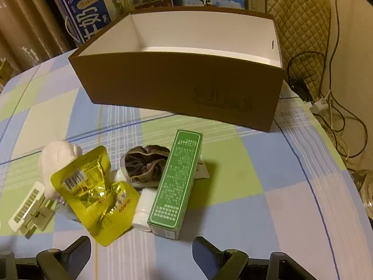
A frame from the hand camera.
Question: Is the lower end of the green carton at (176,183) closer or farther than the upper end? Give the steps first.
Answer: Ends: lower (160,236); upper (191,130)
Axis, upper to lower (right, down, forward): (-0.22, 0.79, -0.58)
Result: Closer.

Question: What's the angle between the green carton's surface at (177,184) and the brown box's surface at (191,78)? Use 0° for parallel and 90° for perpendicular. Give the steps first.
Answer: Normal (right, down, forward): (-0.02, -0.59, -0.80)
Other normal: (-0.31, 0.76, -0.57)
Result: 89 degrees.

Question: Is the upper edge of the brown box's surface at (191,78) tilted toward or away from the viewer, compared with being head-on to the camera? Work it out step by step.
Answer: Normal (right, down, forward): (-0.31, 0.76, -0.57)
Result: Toward.

